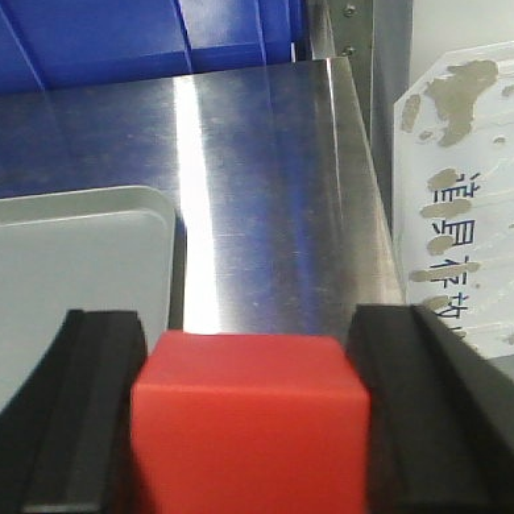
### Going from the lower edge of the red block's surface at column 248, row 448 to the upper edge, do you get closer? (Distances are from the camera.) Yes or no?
Yes.

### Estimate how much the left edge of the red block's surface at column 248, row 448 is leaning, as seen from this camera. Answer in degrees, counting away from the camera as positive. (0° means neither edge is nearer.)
-2

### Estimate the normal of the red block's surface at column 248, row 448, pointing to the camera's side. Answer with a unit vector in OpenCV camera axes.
(0.05, 0.23, -0.97)

